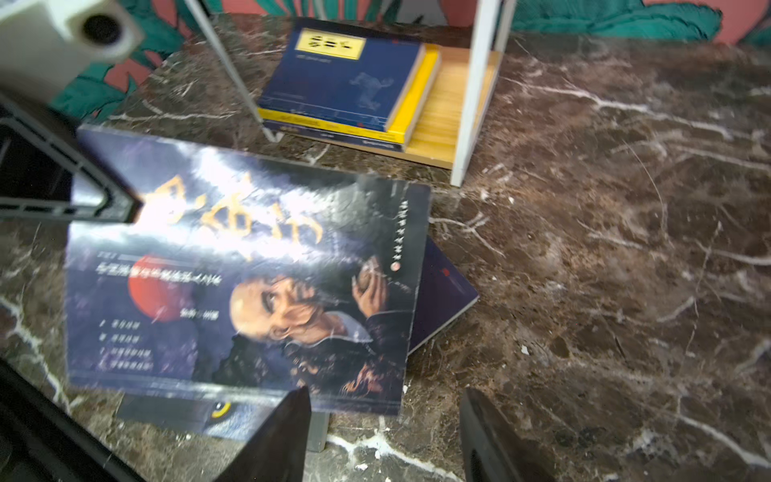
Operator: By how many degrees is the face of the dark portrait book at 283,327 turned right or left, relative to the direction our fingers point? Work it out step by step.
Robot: Normal (right, down, forward): (-0.01, 0.06, -1.00)
Fingers: (-0.02, -0.42, 0.91)
Result: left by 2°
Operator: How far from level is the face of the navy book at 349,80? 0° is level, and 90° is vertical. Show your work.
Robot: Normal (right, down, forward): (-0.17, -0.35, -0.92)
Up: (-0.13, -0.48, -0.87)
Result: 8°
